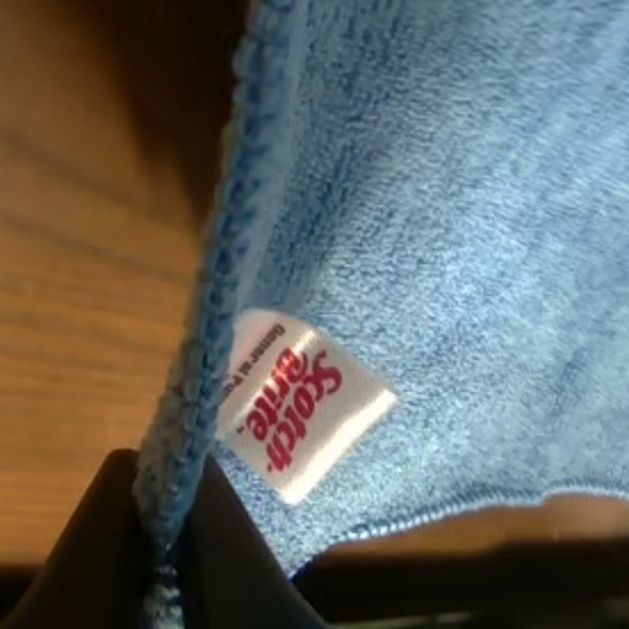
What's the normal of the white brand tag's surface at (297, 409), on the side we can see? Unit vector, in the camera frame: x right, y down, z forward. (0.58, 0.47, -0.66)
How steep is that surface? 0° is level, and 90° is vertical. 20°.
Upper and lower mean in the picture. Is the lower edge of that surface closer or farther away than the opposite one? Farther away.
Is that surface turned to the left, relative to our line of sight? No.
